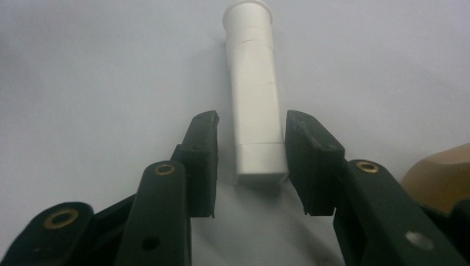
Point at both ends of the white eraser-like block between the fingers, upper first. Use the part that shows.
(243, 0) and (265, 183)
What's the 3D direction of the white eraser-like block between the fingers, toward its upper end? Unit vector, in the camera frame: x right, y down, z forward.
(-0.06, -0.91, 0.41)
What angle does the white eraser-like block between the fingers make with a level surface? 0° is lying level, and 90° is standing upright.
2 degrees.
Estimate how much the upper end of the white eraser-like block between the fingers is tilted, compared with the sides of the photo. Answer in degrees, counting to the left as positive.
7
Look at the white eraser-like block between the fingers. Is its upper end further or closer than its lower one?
Further.
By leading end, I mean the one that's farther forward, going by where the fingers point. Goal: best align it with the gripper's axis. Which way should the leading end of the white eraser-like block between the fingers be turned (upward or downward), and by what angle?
Turn it down by 47 degrees.
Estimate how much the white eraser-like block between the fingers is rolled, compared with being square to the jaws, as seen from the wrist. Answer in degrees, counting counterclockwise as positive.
5
